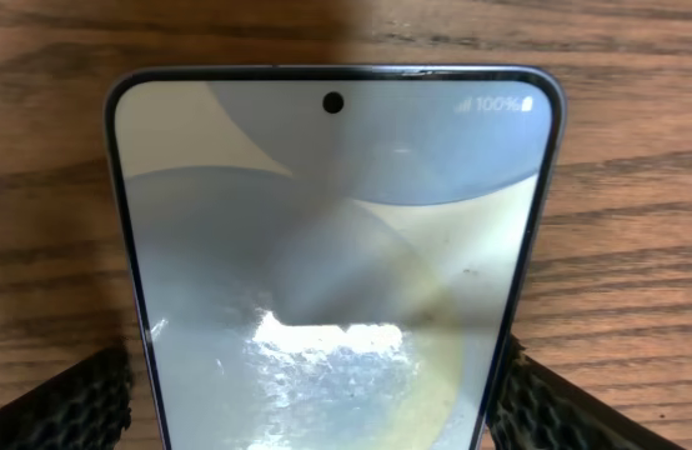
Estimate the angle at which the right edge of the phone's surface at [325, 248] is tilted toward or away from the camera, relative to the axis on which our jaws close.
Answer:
0°
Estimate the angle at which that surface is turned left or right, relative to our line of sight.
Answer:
4° right
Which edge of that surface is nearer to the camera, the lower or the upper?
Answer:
the upper edge
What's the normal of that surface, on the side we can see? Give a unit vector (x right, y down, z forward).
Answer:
(0.12, 0.38, -0.92)
